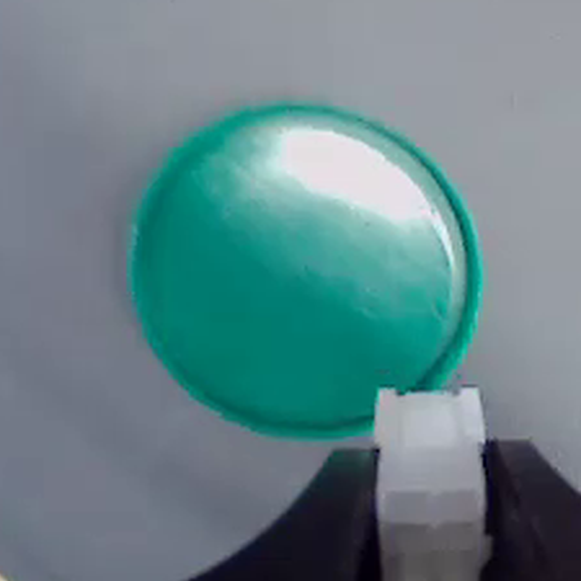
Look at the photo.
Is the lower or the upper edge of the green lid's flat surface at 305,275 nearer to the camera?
The upper edge.
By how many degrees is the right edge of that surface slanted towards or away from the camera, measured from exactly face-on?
7° towards the camera.
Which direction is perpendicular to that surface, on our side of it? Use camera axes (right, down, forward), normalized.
(-0.14, 0.18, -0.97)
